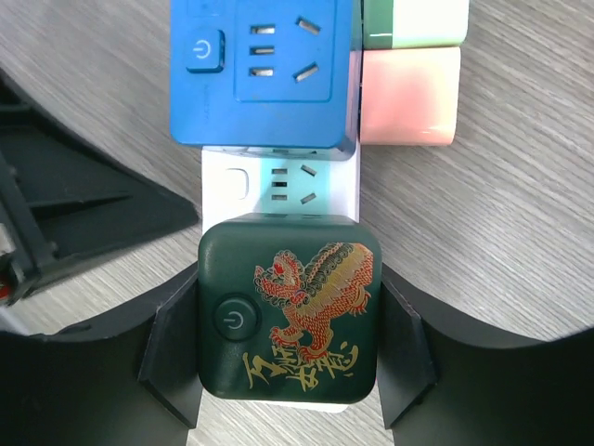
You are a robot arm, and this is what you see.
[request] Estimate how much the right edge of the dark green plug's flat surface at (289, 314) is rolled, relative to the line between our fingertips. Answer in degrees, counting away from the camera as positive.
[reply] -4
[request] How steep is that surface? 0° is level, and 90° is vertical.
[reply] 12°
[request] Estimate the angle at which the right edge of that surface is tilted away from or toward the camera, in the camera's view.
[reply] toward the camera by 6°
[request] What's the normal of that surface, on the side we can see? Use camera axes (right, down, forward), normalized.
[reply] [-0.07, 0.00, -1.00]
